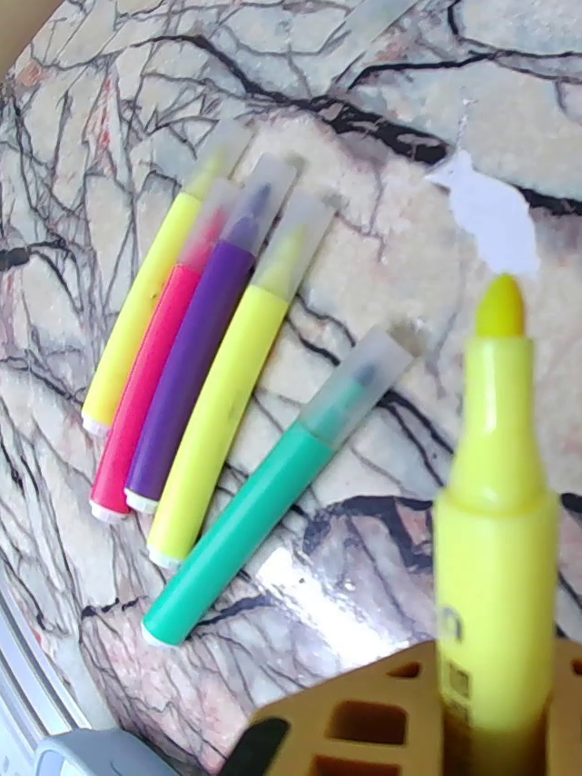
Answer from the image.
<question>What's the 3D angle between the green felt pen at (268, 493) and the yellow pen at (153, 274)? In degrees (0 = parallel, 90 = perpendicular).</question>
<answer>22 degrees</answer>
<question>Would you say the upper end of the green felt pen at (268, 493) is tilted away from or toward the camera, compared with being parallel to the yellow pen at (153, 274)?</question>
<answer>toward the camera</answer>
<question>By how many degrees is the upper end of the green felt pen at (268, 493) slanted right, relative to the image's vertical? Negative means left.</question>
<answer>39</answer>
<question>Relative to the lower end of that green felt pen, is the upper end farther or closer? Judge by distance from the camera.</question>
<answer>closer</answer>
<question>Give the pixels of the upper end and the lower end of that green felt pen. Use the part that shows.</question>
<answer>(396, 339) and (151, 644)</answer>
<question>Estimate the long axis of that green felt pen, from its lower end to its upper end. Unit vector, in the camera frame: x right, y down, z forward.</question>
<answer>(0.63, -0.76, -0.19)</answer>
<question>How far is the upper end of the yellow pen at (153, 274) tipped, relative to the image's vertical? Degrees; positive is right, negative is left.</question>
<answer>25</answer>
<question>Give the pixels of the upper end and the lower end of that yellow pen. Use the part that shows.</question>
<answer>(234, 121) and (90, 433)</answer>
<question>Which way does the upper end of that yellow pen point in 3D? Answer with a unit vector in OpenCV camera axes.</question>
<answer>(0.38, -0.92, 0.05)</answer>
